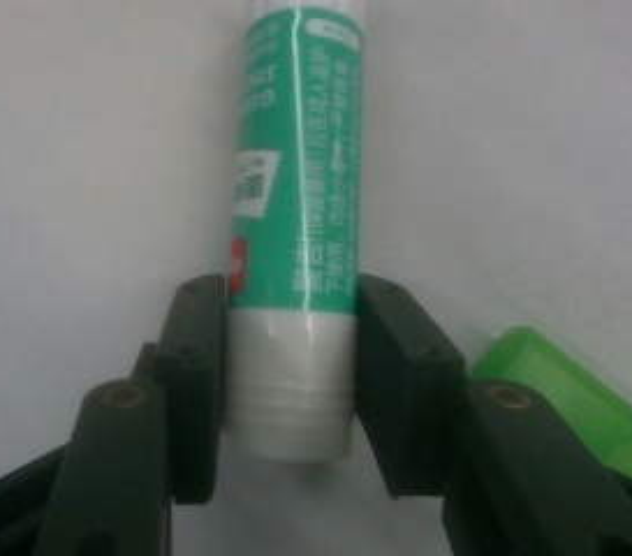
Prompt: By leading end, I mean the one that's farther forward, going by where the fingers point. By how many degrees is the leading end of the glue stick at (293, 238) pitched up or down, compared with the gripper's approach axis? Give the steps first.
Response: Ends: upper (305, 0); lower (282, 460)
Axis, lower to upper (right, down, forward): [0.05, -0.99, 0.12]
Fingers: [-0.15, -0.31, 0.94]
Result: 66° up.

